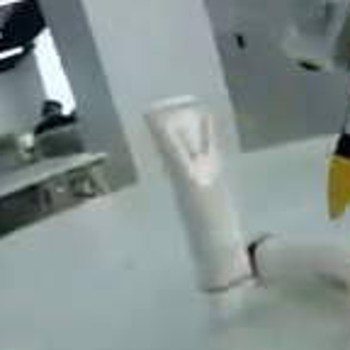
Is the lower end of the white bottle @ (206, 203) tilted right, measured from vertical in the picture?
yes
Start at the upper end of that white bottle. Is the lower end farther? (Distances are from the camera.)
yes
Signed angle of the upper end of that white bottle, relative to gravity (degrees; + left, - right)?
2
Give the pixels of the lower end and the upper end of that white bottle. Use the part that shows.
(235, 309) and (173, 98)
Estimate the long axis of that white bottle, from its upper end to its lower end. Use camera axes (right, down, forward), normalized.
x=0.28, y=0.95, z=0.13
